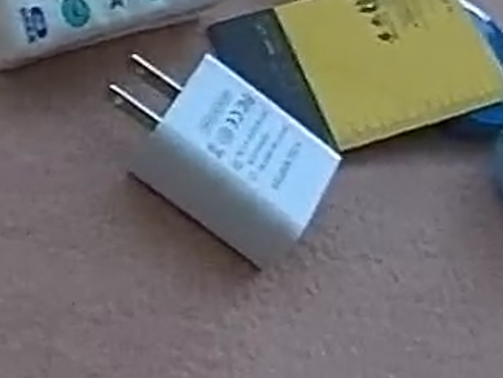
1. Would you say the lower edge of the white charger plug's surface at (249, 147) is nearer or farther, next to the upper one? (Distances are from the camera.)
Nearer.
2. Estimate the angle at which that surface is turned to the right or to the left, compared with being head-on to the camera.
To the right by 29°.
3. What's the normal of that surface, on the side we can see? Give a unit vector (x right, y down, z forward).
(0.44, -0.43, -0.79)
